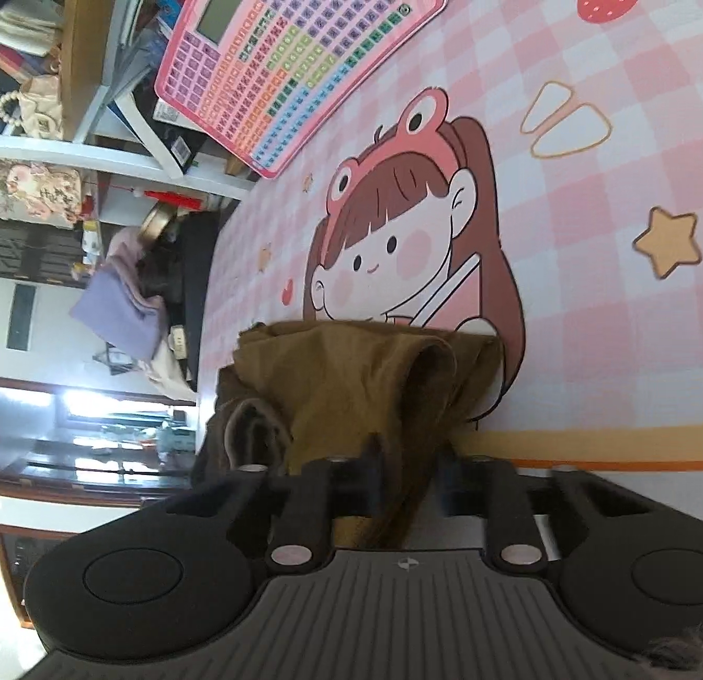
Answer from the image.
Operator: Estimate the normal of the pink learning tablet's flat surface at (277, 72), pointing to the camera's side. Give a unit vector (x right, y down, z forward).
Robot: (-0.38, 0.81, -0.44)
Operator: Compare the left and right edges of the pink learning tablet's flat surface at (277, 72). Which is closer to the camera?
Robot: Right.
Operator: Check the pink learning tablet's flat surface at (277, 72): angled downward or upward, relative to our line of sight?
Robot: Down.
